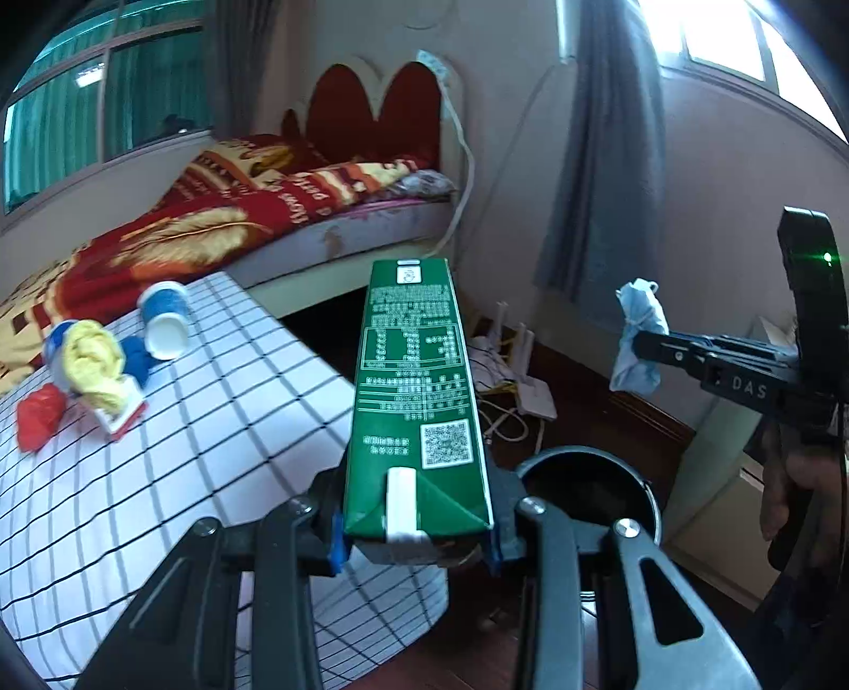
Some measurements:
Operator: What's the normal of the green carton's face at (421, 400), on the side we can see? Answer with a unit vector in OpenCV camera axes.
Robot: x=-0.04, y=-0.70, z=-0.71
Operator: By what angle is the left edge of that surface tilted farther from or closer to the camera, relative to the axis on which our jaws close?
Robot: 4 degrees farther
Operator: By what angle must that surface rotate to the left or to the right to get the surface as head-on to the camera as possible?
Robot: turn it 3 degrees right
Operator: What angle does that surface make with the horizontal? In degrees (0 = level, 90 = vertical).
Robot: 11 degrees
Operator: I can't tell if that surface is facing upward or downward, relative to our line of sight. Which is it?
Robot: up
